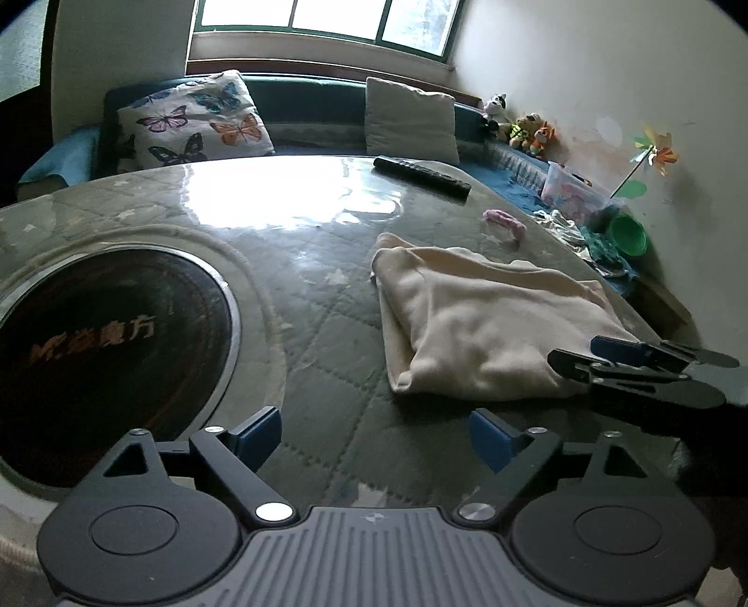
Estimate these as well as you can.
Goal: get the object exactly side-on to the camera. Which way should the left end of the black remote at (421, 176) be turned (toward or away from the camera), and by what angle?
turn it 8 degrees toward the camera
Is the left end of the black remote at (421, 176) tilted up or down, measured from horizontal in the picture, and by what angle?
19 degrees up
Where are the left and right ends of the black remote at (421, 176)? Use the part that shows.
(373, 160) and (469, 193)
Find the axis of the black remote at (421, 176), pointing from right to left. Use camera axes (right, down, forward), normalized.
[-0.92, -0.37, 0.14]
